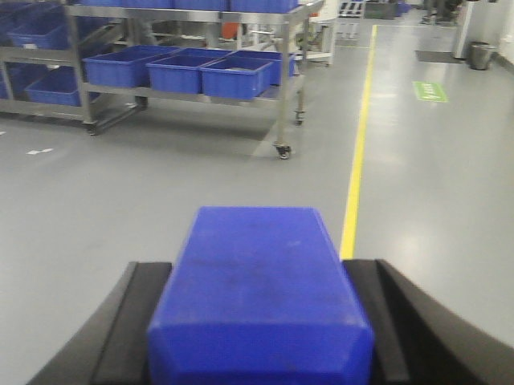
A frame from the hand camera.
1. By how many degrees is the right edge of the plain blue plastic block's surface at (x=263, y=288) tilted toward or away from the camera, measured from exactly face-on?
toward the camera by 1 degree
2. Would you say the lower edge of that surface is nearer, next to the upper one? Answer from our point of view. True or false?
true
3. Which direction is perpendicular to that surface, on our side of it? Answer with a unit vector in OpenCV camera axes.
x=-0.01, y=-0.91, z=-0.40
